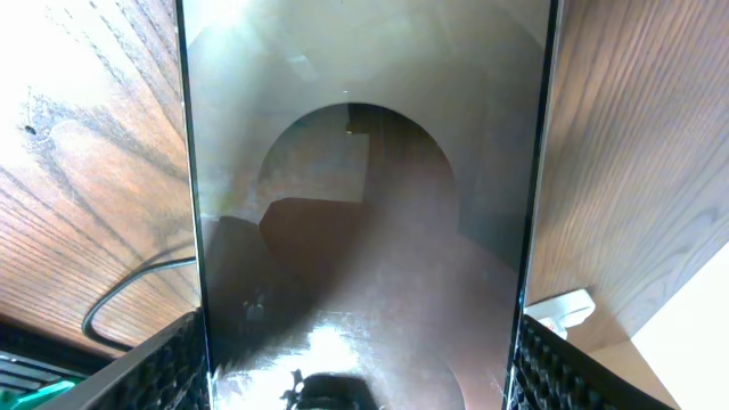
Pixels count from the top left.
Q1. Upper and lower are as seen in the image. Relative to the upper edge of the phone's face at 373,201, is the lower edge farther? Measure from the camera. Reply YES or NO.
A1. YES

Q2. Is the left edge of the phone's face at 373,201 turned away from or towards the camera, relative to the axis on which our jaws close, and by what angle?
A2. 0°

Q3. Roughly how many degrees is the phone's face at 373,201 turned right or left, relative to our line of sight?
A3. 0°

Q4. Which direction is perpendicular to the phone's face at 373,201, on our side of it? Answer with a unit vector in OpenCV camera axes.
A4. x=-0.02, y=0.24, z=-0.97

